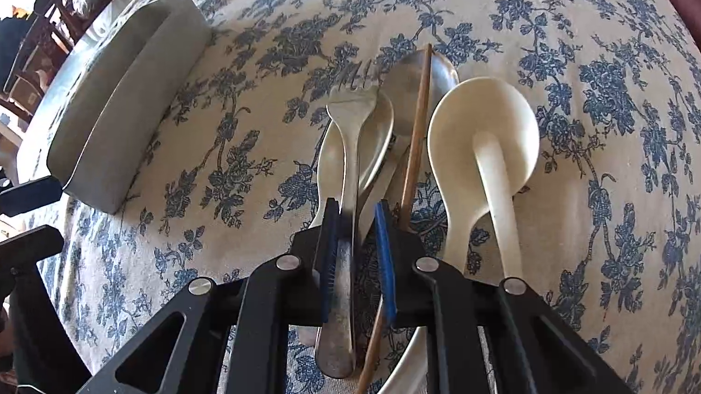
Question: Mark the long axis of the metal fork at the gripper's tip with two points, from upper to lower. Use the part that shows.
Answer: (355, 61) and (340, 378)

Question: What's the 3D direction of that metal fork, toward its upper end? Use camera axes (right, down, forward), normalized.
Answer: [0.05, -0.96, 0.28]

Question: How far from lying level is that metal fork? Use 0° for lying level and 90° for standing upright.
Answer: 0 deg.

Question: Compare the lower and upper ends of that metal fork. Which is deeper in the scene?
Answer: Upper.

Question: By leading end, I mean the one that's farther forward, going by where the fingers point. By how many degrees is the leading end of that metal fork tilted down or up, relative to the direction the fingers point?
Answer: Up by 47 deg.

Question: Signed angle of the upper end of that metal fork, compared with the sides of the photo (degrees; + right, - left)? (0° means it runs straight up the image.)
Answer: 3

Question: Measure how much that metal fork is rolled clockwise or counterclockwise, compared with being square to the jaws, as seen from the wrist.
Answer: Clockwise by 3 deg.

